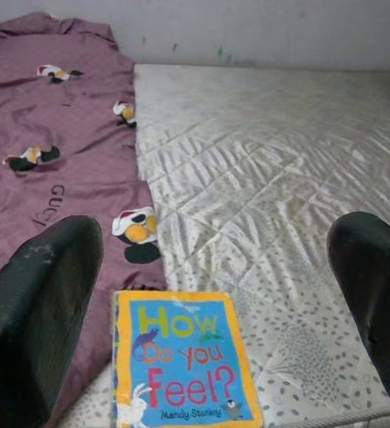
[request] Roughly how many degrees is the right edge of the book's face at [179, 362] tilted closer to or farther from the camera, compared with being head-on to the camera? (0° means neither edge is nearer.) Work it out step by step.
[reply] Normal (right, down, forward): x=0.19, y=-0.76, z=-0.62
Result: 11 degrees farther
